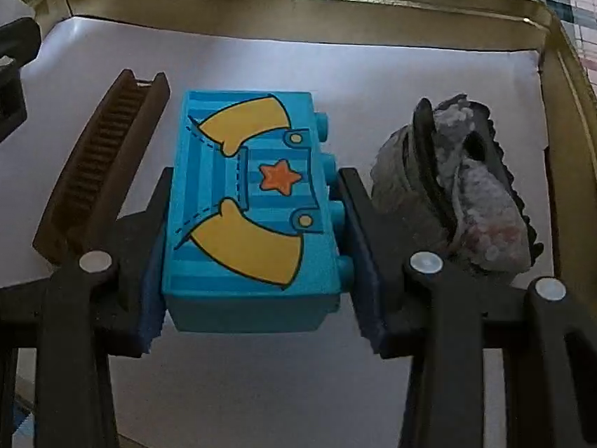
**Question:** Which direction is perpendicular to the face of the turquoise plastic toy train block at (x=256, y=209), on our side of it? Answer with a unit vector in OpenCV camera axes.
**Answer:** x=0.08, y=-0.47, z=-0.88

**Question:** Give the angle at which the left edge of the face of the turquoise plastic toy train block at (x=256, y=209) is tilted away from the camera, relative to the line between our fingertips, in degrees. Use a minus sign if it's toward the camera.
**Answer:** 0

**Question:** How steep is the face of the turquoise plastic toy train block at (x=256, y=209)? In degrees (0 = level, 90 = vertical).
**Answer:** 6 degrees

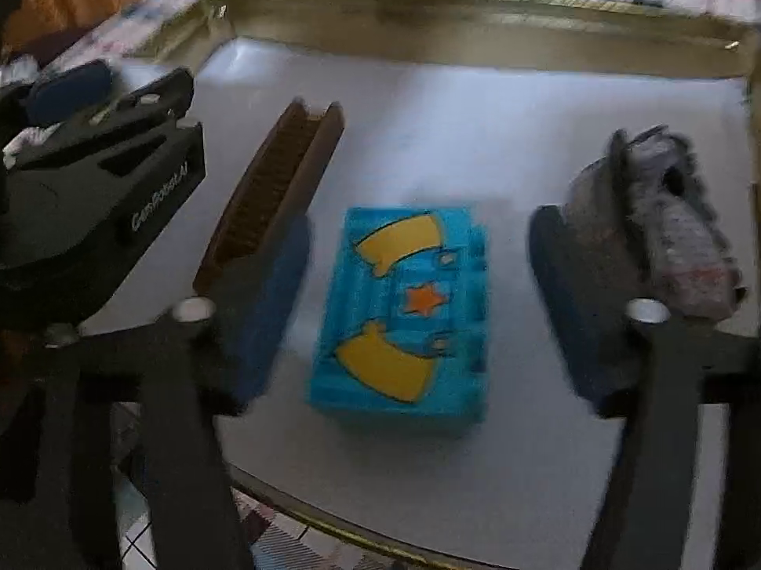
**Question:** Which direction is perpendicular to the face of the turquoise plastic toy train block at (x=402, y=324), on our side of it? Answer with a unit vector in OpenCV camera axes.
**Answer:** x=-0.18, y=-0.48, z=-0.86

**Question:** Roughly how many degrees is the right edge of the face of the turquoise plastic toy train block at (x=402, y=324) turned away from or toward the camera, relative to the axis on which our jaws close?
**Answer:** toward the camera by 7 degrees

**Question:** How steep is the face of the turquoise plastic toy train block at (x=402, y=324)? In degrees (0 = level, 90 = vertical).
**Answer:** 1 degree

